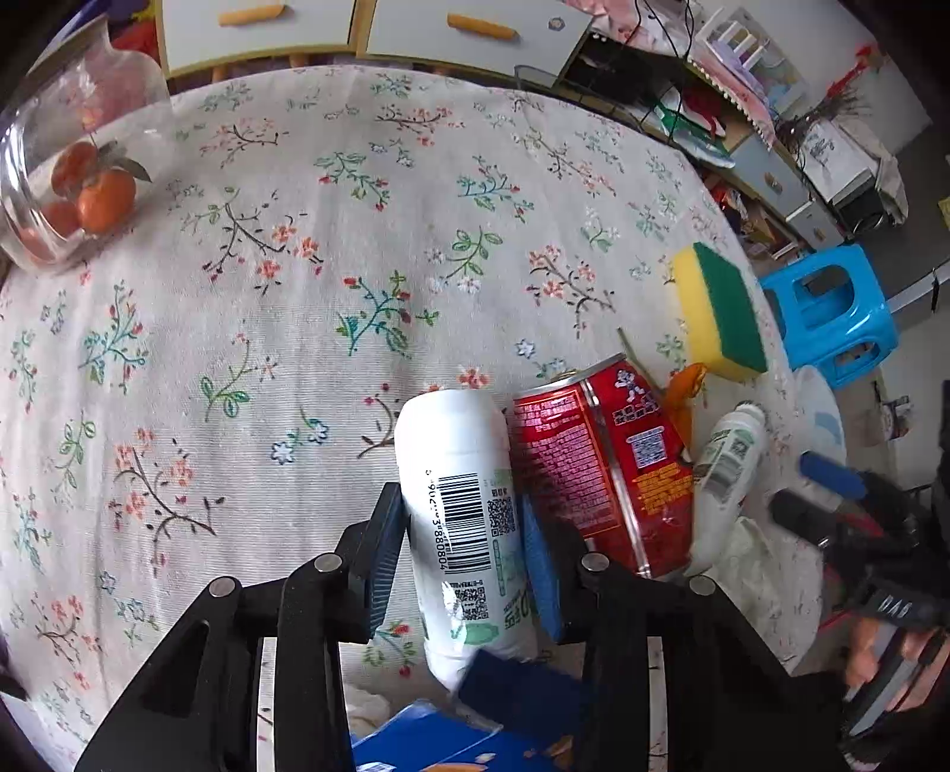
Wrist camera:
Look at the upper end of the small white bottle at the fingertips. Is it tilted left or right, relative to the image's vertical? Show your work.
Ends: upper (443, 390); lower (486, 685)
Result: Left.
